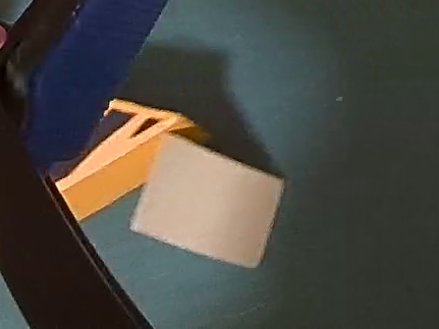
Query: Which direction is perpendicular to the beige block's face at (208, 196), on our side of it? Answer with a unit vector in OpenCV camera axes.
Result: [0.45, 0.15, -0.88]
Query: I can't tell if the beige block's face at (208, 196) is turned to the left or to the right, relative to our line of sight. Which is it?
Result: Right
